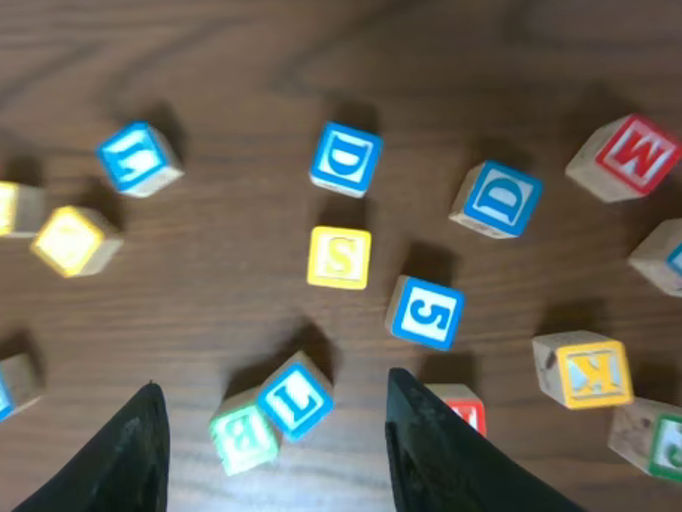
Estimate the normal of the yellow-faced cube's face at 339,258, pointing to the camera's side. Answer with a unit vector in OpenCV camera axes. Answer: [0.04, 0.02, -1.00]
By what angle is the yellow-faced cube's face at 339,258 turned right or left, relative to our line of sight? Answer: 2 deg right
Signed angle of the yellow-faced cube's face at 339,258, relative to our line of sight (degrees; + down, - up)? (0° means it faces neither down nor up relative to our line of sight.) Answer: 2
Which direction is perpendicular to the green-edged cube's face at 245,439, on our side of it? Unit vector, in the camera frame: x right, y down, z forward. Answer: [0.03, -0.01, -1.00]
